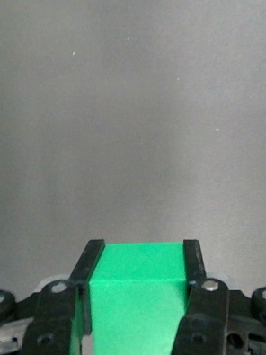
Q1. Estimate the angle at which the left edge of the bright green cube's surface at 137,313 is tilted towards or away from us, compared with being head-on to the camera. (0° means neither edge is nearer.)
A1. 4 degrees away.

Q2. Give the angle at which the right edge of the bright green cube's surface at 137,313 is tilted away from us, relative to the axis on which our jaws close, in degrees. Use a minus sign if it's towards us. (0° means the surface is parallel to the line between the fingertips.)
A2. 1

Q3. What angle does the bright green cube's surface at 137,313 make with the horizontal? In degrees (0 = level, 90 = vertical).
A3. 11 degrees.

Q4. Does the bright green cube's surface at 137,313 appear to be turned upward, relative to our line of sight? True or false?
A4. False.

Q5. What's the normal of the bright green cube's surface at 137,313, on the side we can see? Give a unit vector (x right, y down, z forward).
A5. (-0.09, 0.18, -0.98)

